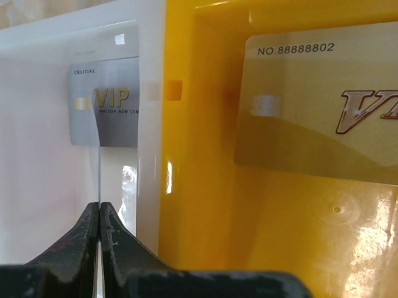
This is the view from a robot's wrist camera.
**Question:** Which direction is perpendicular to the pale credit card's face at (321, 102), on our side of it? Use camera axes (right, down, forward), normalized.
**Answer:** (-0.31, 0.12, -0.94)

